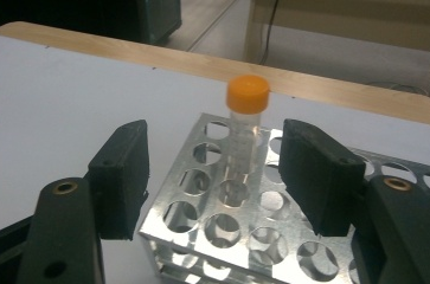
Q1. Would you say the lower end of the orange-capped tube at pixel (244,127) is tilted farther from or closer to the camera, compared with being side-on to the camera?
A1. Farther

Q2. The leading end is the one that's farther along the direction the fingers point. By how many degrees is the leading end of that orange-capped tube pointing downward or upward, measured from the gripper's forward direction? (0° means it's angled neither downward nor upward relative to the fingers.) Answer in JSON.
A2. {"direction": "down", "degrees": 63}

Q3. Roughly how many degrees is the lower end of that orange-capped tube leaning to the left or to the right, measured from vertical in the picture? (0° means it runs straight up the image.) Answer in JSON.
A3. {"direction": "left", "degrees": 4}

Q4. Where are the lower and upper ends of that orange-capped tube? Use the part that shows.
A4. (240,179) and (247,74)

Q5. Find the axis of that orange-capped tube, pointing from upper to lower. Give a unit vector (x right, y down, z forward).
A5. x=0.02, y=0.72, z=0.70

